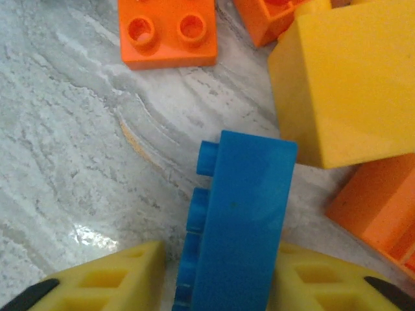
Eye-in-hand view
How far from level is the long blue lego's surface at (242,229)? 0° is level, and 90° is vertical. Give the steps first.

Normal (right, down, forward): [-0.01, 0.06, -1.00]
Up: [0.01, 0.04, -1.00]
Result: 2°

